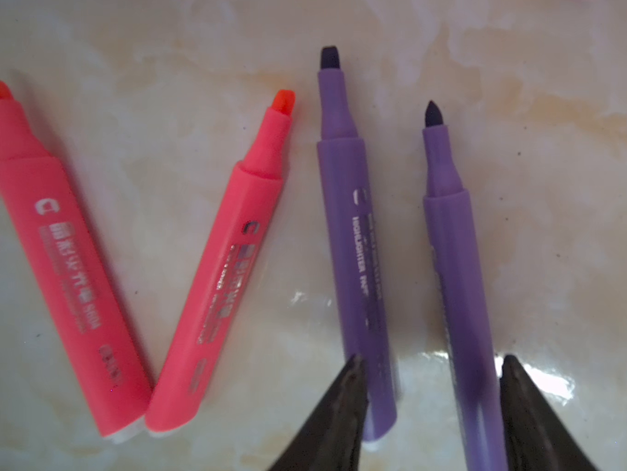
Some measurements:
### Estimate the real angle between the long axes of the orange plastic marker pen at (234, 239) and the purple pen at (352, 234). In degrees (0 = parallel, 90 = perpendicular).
32 degrees

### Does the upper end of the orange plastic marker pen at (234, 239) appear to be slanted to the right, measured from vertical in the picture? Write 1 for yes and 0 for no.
1

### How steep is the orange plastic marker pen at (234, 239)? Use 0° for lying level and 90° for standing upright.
2 degrees

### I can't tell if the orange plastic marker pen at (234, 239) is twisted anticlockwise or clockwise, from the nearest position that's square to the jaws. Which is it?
clockwise

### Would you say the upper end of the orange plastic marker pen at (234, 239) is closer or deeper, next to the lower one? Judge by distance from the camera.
closer

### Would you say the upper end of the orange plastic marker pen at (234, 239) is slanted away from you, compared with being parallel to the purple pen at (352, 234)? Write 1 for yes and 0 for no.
0

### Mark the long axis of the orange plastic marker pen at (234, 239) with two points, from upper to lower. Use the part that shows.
(288, 90) and (164, 435)

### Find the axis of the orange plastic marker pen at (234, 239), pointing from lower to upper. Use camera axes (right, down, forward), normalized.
x=0.33, y=-0.88, z=-0.35

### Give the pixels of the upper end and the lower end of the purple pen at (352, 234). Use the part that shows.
(325, 46) and (380, 437)

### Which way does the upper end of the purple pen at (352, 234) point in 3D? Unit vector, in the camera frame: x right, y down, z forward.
x=-0.17, y=-0.97, z=-0.16

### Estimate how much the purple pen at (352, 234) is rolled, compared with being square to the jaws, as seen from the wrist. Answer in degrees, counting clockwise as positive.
-8

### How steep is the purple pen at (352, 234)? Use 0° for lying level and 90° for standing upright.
2 degrees

